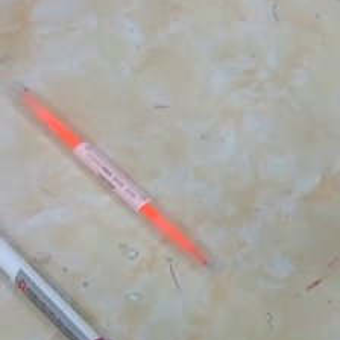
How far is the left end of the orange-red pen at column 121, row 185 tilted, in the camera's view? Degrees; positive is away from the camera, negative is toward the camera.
25
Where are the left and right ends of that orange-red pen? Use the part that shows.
column 18, row 91 and column 208, row 266
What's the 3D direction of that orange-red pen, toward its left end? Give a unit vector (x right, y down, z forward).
x=-0.64, y=-0.66, z=0.39
